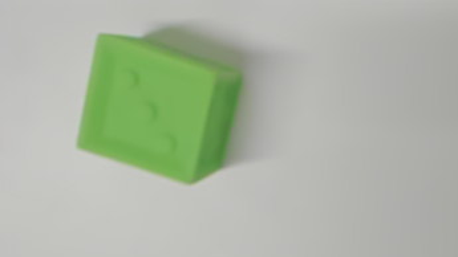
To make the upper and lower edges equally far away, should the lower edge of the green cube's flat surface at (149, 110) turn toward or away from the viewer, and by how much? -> Turn it 7° toward the viewer
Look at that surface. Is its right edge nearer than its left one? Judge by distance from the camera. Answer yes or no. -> Yes
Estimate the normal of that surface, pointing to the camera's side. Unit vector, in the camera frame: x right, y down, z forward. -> (-0.15, 0.13, -0.98)
